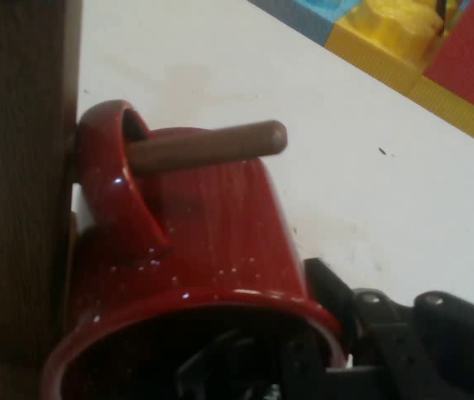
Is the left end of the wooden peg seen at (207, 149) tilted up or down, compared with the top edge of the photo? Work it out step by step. Ends: left (128, 163); right (286, 134)
Result: down
